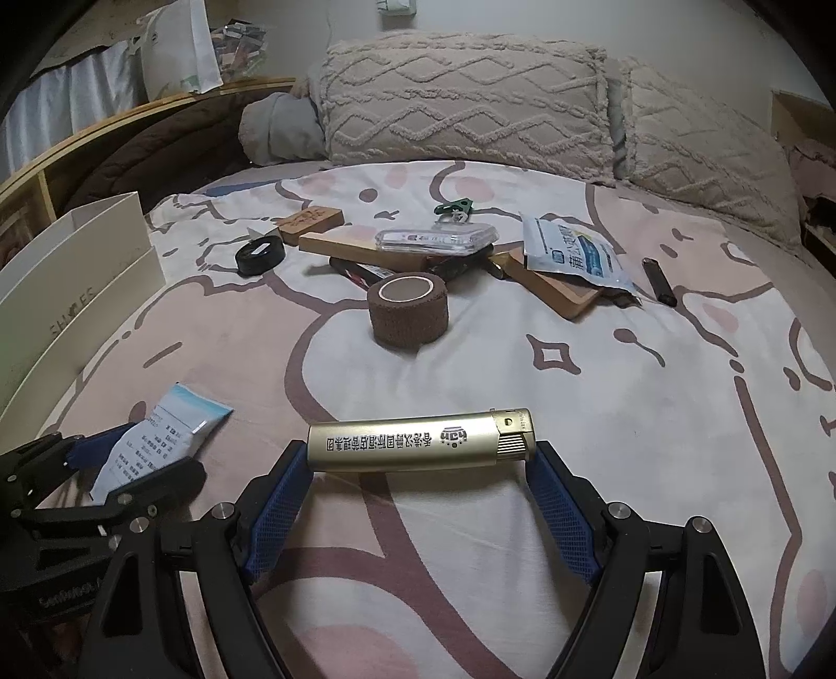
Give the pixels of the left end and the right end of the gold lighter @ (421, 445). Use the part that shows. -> (306, 449) and (535, 433)
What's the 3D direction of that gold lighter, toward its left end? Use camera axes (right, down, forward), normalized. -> x=-1.00, y=0.09, z=0.04
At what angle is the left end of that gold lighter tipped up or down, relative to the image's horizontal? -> 4 degrees down
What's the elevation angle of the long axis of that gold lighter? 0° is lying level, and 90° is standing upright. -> 2 degrees
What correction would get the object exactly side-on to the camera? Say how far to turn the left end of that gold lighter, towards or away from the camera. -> Turn it 4 degrees towards the camera
